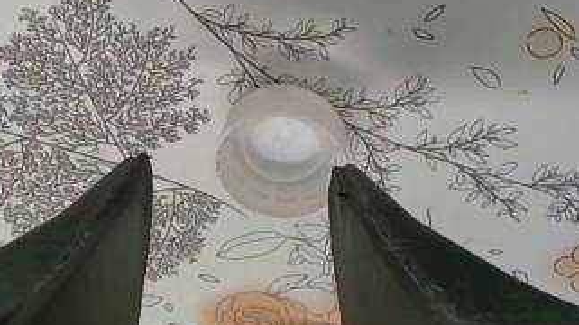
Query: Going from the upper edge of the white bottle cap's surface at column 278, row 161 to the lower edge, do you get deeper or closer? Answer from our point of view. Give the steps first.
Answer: Normal (right, down, forward): x=-0.03, y=0.48, z=-0.88
Result: Deeper
